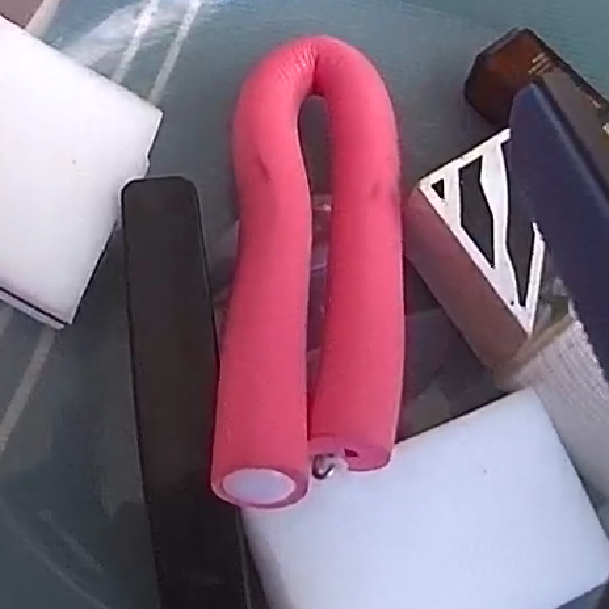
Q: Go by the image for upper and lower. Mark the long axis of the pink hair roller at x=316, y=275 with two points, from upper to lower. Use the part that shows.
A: x=317, y=37 and x=311, y=509
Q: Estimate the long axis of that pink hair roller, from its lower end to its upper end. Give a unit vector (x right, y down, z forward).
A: (0.02, -0.83, 0.56)
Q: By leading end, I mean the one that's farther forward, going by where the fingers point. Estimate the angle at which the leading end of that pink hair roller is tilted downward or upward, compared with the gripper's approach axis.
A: 10° upward
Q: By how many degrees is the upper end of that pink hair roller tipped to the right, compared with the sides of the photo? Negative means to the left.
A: 1
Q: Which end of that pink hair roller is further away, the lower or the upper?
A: the upper end
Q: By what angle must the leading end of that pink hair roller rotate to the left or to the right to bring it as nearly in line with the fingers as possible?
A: turn it 4° to the left
